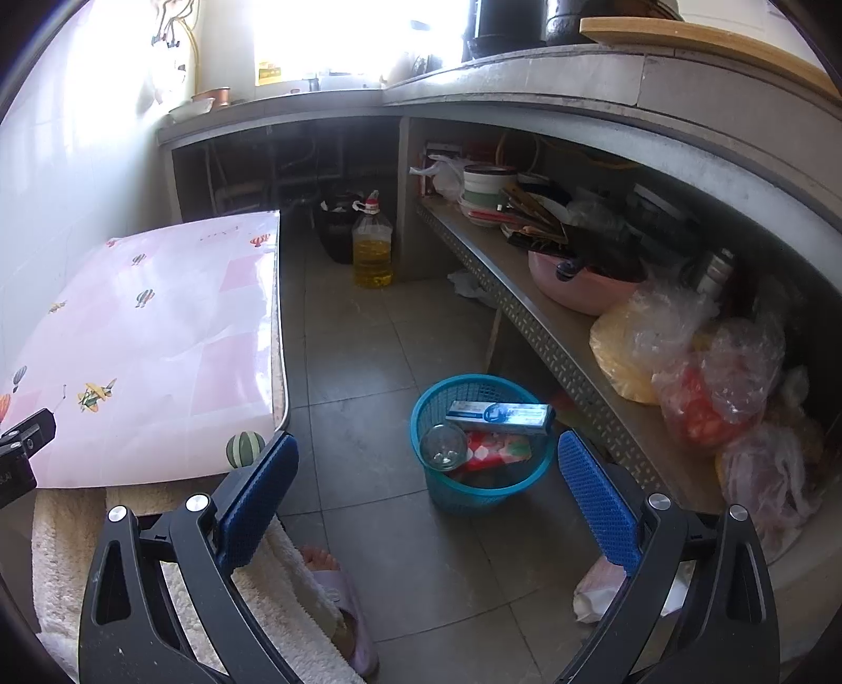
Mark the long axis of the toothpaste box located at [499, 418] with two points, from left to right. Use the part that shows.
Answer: [445, 413] and [553, 421]
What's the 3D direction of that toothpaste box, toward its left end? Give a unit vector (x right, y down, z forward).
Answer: (-0.82, 0.03, 0.57)
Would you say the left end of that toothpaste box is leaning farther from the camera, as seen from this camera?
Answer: Yes.
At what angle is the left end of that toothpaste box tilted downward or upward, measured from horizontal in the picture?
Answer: 4° upward.
